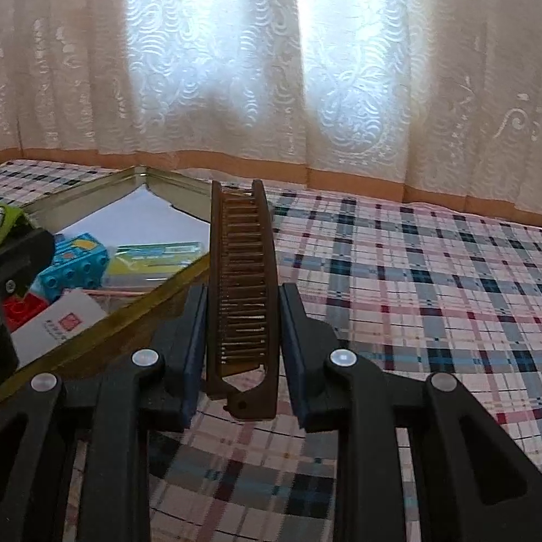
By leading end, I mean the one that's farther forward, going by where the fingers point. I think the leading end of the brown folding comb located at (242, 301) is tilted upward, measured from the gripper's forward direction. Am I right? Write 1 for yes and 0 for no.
1

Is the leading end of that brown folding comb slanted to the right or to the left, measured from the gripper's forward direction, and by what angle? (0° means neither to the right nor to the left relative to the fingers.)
1 deg right

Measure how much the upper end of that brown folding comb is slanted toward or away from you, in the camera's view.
27 deg away

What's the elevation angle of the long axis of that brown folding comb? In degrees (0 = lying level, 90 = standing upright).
26 deg

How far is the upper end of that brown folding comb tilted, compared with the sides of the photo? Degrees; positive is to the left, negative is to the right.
0

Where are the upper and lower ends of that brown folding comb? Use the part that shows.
(243, 180) and (241, 420)

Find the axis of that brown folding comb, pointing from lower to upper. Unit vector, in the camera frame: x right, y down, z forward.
[-0.04, -0.88, 0.48]

